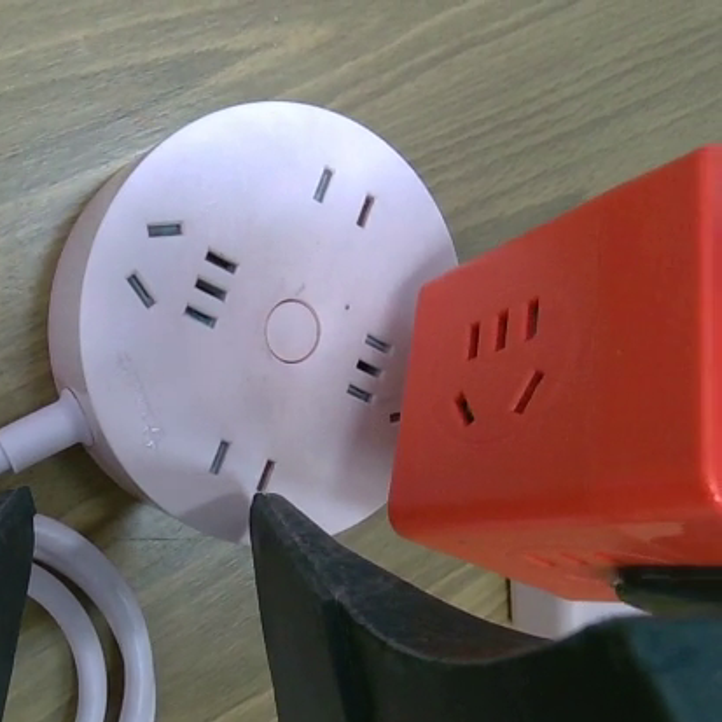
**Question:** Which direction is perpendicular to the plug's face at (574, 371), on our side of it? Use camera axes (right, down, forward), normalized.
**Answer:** x=-0.74, y=-0.36, z=-0.56

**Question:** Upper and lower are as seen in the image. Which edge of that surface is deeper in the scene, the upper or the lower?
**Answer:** Upper

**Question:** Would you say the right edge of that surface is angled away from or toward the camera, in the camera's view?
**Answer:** Toward

